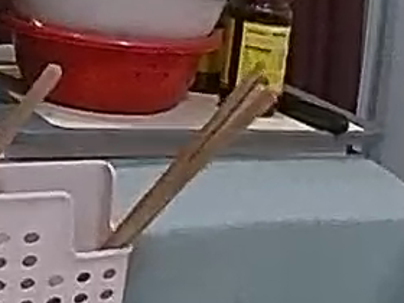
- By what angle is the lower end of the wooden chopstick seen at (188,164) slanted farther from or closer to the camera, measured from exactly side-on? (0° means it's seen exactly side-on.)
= 18° farther from the camera
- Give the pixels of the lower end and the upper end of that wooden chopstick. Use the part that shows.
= (109,247) and (265,79)
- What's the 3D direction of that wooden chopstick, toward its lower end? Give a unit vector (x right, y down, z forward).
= (-0.66, 0.69, 0.29)
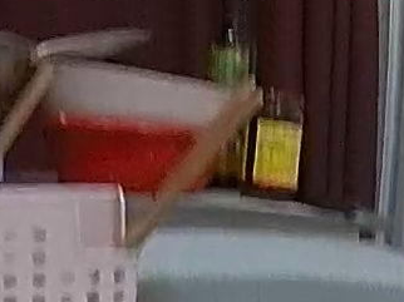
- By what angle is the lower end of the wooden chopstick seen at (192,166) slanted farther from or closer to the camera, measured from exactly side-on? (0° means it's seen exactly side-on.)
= 8° farther from the camera
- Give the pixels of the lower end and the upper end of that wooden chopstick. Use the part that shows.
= (127,247) and (257,86)
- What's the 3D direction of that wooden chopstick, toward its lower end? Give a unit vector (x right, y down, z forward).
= (-0.61, 0.79, 0.12)
